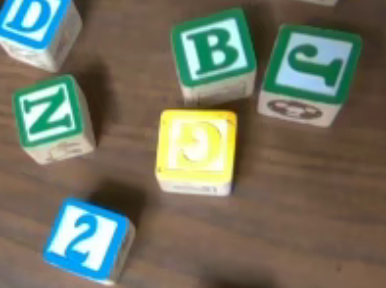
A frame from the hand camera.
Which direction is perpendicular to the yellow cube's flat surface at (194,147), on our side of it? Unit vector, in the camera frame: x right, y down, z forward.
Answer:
x=-0.06, y=-0.23, z=-0.97
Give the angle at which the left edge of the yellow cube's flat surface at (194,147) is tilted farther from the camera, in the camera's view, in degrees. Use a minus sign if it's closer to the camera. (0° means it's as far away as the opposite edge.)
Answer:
3
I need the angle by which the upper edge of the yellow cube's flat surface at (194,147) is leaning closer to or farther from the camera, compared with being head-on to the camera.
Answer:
13° farther from the camera
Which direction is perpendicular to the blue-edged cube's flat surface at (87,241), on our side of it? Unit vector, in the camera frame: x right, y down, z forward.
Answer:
x=-0.05, y=-0.27, z=-0.96
